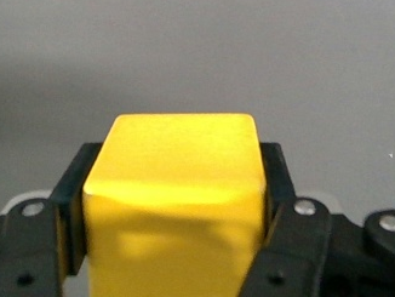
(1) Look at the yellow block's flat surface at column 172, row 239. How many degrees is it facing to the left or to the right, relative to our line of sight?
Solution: 4 degrees left.
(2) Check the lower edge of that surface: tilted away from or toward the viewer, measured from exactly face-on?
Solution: Away.
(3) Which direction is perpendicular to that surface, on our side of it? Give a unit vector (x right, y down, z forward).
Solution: [-0.02, 0.47, -0.88]
